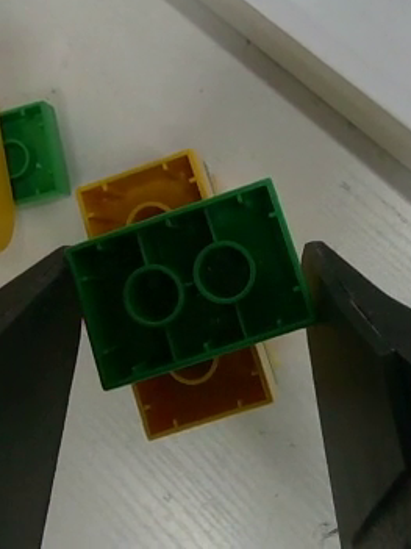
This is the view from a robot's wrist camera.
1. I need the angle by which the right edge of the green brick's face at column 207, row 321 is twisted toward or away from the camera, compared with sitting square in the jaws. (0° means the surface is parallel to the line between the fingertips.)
toward by 7°
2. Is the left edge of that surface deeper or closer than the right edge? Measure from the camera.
deeper
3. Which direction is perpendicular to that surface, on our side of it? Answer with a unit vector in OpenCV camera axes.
[-0.14, -0.01, -0.99]
